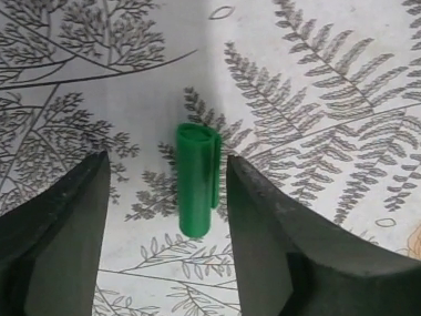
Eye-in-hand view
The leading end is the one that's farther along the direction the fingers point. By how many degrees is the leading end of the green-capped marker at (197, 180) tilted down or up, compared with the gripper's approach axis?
Up by 70°.
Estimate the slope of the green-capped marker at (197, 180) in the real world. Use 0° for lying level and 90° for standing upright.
2°.
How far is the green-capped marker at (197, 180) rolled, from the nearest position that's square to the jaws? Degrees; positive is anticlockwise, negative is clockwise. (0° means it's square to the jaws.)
-2
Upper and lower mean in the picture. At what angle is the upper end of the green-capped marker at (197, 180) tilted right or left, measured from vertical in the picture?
Right by 4°.
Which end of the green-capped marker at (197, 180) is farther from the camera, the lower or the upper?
Lower.
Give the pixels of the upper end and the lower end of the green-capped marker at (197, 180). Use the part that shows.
(201, 124) and (193, 237)
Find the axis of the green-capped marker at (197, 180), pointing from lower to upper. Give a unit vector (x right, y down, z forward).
[0.07, -0.81, -0.58]
